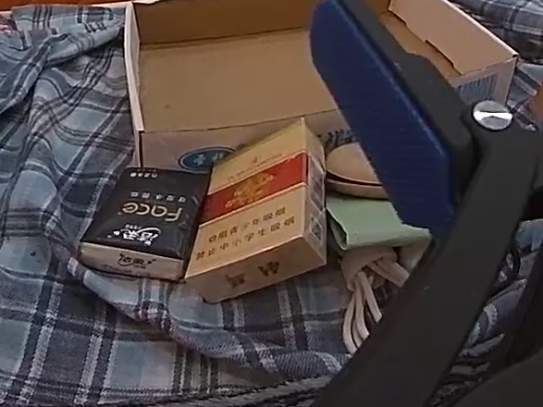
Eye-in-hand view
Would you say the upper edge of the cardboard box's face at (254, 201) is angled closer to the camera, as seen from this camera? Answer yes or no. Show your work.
Normal (right, down, forward): x=-0.50, y=-0.65, z=-0.58
Result: no
